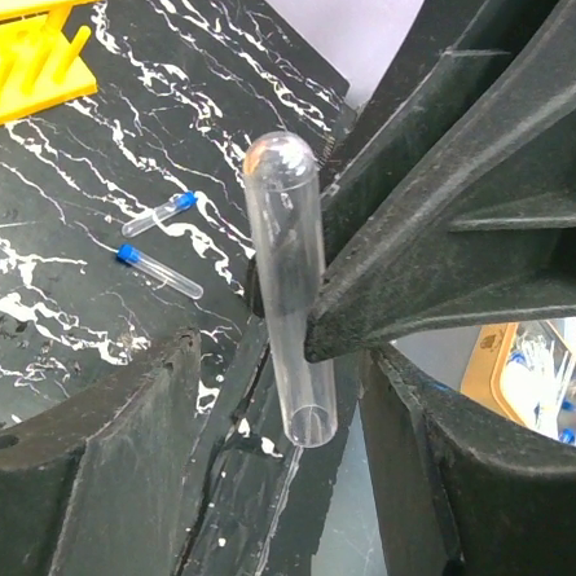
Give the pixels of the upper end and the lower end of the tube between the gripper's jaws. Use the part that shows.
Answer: 274,131 and 308,448
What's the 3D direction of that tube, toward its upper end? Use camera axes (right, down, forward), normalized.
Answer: x=-0.09, y=-0.78, z=-0.62
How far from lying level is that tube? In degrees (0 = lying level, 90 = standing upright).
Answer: 39°
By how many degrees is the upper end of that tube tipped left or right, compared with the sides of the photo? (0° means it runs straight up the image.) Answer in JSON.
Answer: {"direction": "left", "degrees": 6}
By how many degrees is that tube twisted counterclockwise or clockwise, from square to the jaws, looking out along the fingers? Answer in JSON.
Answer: {"direction": "counterclockwise", "degrees": 6}
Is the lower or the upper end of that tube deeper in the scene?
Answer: The lower end
